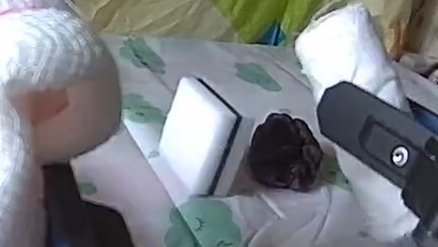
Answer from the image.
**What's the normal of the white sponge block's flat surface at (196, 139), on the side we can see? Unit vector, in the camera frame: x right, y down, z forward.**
x=-0.71, y=0.07, z=-0.70

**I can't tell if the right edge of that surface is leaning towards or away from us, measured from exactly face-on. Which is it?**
towards

